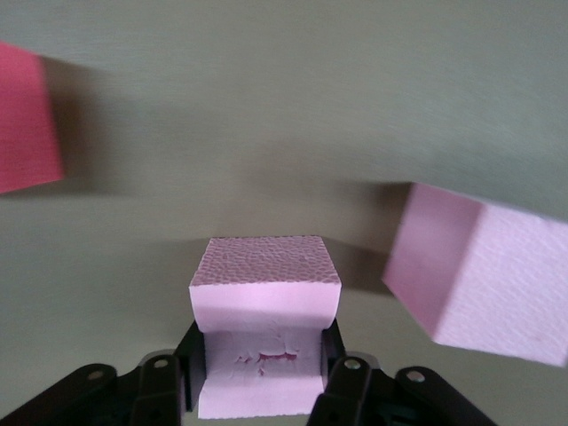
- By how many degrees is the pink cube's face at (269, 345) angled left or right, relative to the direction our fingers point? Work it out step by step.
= Normal (right, down, forward): x=0.05, y=0.25, z=-0.97
Fingers: x=0.01, y=-0.08, z=1.00
Result: 4 deg right.
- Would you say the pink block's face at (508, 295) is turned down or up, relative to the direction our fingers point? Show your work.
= Normal (right, down, forward): x=0.03, y=0.24, z=-0.97
Fingers: x=0.01, y=-0.08, z=1.00
Result: Down.
